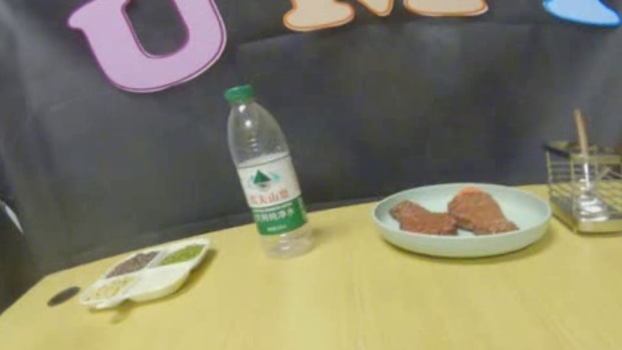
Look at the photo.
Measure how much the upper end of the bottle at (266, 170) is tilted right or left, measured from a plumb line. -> 0 deg
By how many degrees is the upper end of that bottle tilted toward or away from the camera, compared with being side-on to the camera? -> toward the camera by 3 deg
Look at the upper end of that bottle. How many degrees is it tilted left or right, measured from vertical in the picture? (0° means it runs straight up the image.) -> left by 19 deg
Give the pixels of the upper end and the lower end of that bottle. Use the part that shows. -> (236, 86) and (294, 256)
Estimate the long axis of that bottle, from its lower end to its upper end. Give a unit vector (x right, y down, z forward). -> [-0.24, -0.97, -0.08]
